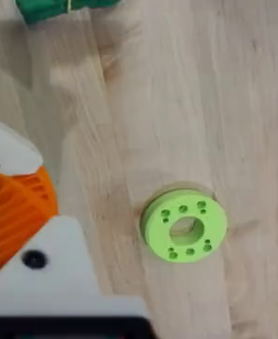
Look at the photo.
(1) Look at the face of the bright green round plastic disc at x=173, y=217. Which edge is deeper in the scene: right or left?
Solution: the right edge
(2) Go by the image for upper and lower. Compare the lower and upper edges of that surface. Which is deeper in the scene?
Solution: the lower edge
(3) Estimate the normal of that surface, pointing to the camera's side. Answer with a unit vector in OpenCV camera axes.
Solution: x=0.34, y=0.33, z=-0.88
